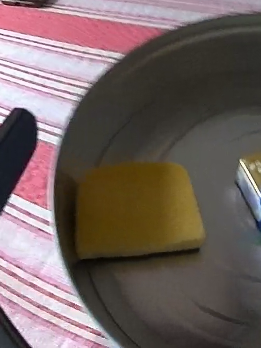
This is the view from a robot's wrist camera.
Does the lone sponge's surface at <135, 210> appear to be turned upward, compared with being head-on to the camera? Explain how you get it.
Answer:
Normal (right, down, forward): x=-0.06, y=-0.45, z=-0.89
Result: Yes
